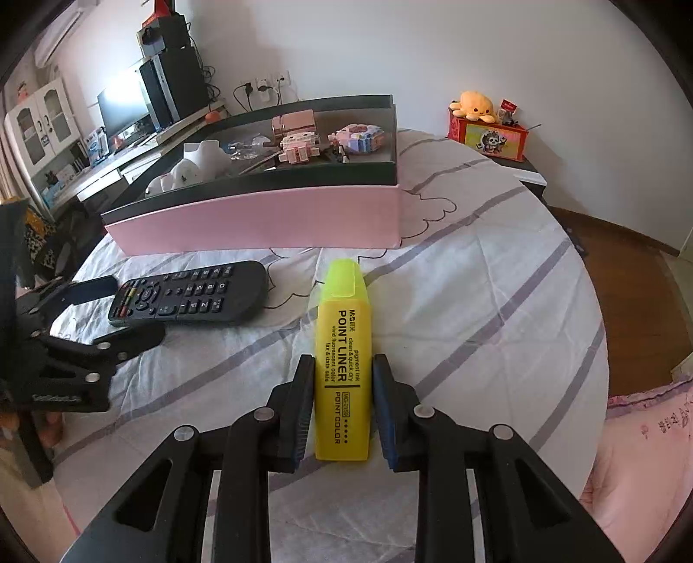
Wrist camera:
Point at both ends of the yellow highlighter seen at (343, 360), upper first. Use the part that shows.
(345, 259) and (340, 460)
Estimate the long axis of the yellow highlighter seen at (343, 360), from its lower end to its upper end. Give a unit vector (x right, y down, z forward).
[0.02, -0.84, 0.55]
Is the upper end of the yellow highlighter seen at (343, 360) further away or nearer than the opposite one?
further away
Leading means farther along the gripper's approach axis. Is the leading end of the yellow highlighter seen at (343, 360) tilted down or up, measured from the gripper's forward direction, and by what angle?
45° up
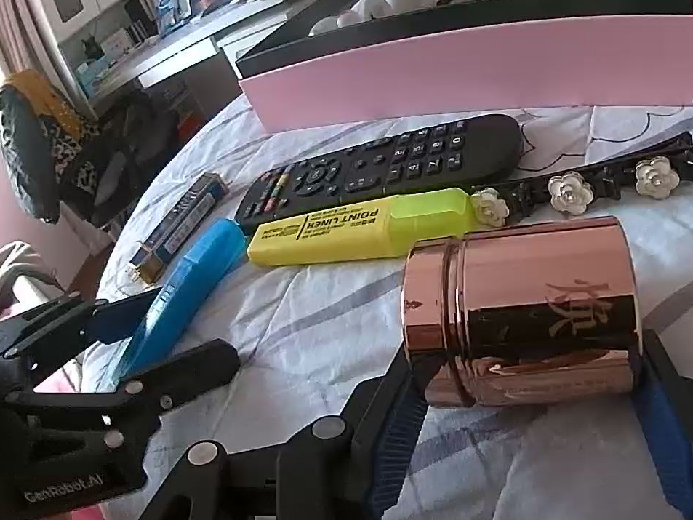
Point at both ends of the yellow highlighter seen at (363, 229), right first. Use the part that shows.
(480, 209) and (246, 251)
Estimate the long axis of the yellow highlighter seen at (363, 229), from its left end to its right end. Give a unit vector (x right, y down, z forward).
[0.84, -0.13, -0.52]
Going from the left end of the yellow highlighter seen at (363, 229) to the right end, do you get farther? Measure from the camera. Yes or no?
no
